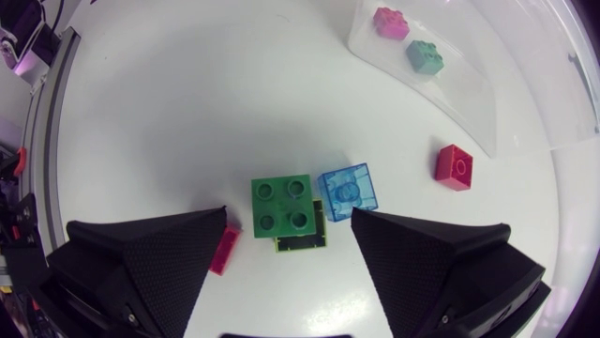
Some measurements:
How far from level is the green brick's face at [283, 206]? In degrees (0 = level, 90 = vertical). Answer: 9°
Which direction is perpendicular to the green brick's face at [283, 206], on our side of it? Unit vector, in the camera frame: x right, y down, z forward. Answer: [0.00, -0.30, -0.95]
